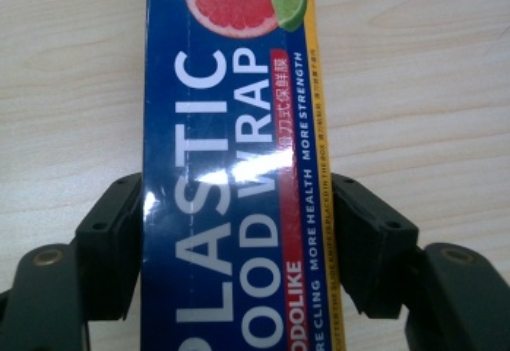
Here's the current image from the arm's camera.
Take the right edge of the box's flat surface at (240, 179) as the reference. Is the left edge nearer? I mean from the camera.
Yes
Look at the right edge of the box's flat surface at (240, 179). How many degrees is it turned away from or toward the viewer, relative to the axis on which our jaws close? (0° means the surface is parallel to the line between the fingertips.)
Away by 2 degrees
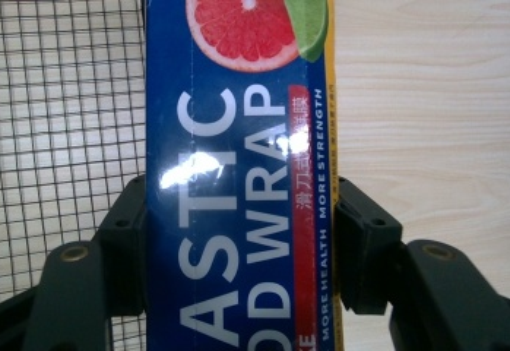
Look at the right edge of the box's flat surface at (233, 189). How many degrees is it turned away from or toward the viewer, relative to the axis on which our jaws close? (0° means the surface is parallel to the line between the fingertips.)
Toward by 2 degrees
